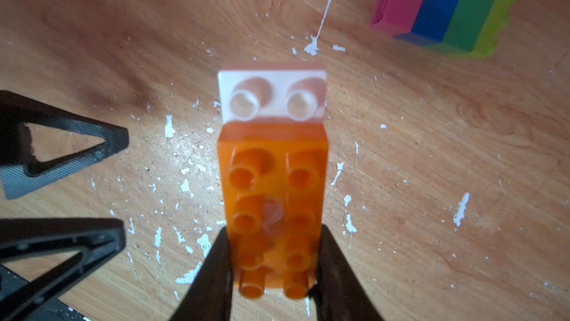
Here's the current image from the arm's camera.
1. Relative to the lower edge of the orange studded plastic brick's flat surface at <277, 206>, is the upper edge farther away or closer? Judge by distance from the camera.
closer
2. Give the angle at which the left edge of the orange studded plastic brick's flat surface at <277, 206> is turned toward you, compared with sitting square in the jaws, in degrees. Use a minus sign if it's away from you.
-1
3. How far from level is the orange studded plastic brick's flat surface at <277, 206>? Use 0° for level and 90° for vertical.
9°
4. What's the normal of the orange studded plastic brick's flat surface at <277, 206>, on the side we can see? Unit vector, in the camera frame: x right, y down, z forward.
(0.02, 0.49, -0.87)
